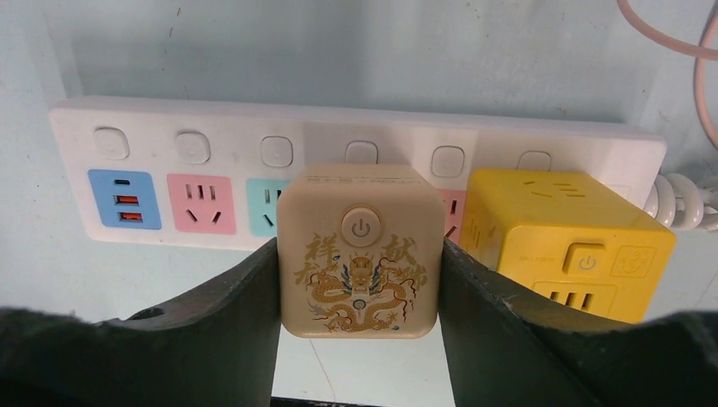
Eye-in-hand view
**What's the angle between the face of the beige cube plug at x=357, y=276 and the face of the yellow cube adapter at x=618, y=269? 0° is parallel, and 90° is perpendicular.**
10 degrees

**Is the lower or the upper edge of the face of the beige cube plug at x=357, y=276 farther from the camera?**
the lower edge

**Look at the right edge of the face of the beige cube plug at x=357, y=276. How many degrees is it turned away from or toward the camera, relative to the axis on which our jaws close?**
away from the camera by 3 degrees

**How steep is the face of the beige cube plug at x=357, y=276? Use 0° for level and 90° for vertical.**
11 degrees

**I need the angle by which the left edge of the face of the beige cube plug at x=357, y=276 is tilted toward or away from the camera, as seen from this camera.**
toward the camera by 2 degrees

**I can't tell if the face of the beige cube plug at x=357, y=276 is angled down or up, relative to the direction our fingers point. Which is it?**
up

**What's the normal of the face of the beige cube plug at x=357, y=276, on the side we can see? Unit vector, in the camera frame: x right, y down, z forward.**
(0.04, 0.24, -0.97)

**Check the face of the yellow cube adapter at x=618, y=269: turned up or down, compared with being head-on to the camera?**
down

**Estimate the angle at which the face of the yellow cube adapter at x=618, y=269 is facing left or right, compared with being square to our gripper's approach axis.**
left by 3 degrees

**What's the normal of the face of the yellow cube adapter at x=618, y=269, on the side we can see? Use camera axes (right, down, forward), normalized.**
(-0.05, 0.39, -0.92)

